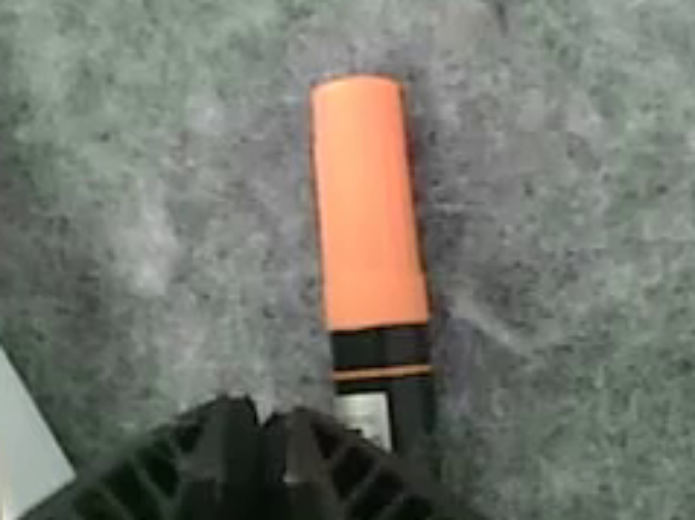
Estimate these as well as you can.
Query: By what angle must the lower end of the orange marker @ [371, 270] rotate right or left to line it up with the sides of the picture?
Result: turn it left by 6 deg
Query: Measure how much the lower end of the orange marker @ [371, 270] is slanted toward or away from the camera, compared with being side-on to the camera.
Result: away by 6 deg
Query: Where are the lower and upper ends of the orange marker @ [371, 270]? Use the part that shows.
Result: [391, 464] and [352, 77]
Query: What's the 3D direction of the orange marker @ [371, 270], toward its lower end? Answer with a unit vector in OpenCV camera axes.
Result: (0.10, 0.99, 0.09)
